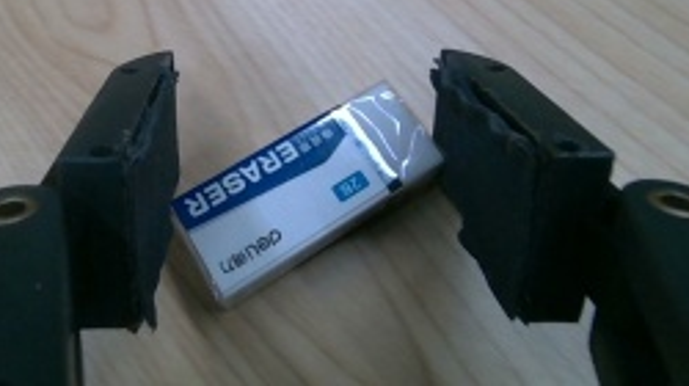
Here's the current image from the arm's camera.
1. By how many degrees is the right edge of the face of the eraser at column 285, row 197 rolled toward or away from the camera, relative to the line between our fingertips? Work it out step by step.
Normal (right, down, forward): (0.18, -0.15, -0.97)
Line between the fingertips: (0.99, -0.01, 0.15)
Result: away by 2 deg
